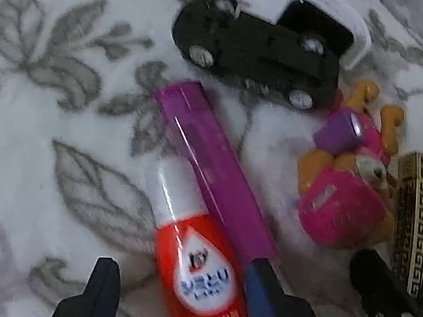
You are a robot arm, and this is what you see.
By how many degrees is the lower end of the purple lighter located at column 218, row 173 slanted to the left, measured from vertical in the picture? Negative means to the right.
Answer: -26
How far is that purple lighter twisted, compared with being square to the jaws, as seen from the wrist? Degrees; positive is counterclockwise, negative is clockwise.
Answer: 28
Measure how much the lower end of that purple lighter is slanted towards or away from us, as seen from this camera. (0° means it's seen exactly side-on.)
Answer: Towards by 6 deg.
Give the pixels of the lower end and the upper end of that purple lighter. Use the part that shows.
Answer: column 262, row 264 and column 172, row 83
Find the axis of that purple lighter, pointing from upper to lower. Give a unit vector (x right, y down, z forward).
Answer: [0.44, 0.89, -0.14]
